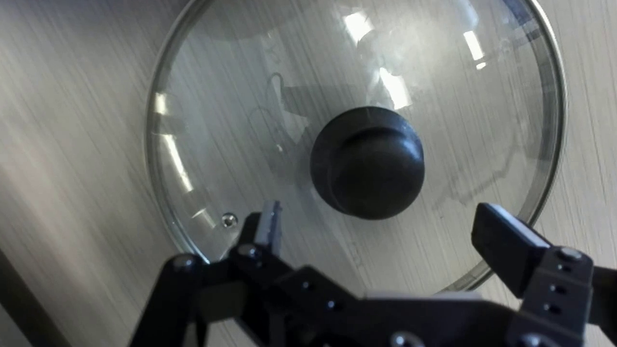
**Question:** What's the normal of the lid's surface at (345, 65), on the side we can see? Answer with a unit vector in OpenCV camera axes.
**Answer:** [0.04, 0.26, -0.97]

